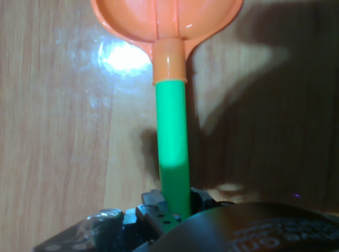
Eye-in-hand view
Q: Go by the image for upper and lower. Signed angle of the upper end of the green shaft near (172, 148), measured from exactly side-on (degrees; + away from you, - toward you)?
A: 4
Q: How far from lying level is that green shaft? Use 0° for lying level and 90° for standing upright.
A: 21°
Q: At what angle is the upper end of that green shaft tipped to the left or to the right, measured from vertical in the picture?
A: 4° to the left
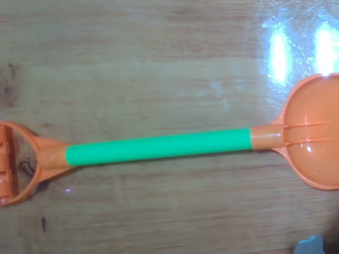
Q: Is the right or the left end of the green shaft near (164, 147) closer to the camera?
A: the right end
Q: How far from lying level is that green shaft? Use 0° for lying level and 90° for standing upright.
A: 4°
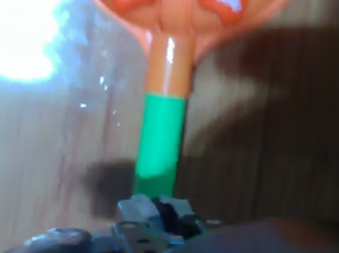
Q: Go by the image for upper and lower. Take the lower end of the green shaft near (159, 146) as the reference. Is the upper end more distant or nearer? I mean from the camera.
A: nearer
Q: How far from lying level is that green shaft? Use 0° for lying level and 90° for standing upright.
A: 0°
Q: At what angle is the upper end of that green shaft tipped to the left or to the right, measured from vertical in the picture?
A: 7° to the right
